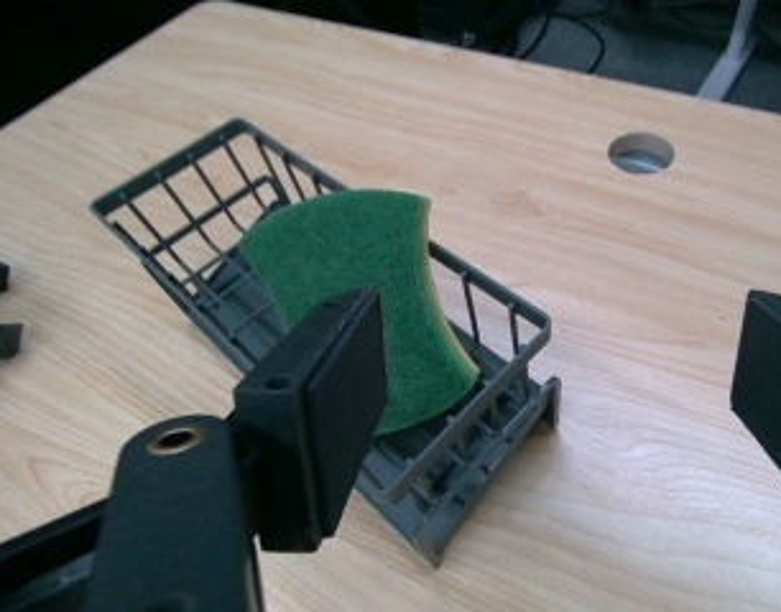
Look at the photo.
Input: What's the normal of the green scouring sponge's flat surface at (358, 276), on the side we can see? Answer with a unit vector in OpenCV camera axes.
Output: x=-0.24, y=0.15, z=-0.96
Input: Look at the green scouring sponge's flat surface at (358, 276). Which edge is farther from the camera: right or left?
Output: left
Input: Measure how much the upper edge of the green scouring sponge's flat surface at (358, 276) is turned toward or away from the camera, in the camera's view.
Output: 6° toward
